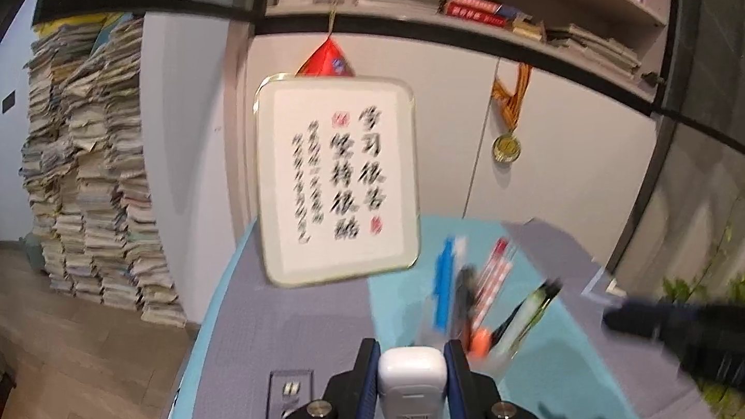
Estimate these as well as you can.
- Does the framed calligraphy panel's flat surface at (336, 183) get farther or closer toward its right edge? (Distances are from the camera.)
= Farther.
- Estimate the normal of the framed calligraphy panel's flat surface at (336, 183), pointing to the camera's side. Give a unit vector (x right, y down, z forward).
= x=0.33, y=0.00, z=-0.94
